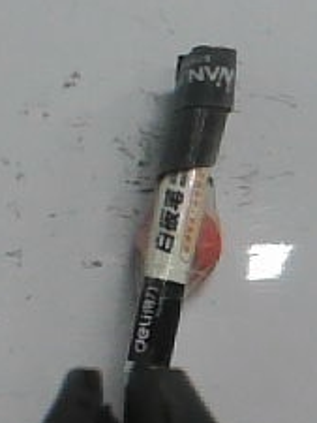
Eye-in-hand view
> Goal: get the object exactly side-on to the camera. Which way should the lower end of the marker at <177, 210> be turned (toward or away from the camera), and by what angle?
Turn it toward the camera by 4°.
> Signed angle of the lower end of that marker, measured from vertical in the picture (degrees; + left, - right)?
12
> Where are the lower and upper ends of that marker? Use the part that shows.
<144, 374> and <211, 45>
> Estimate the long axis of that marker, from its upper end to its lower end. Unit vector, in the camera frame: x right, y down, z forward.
[-0.20, 0.98, 0.08]
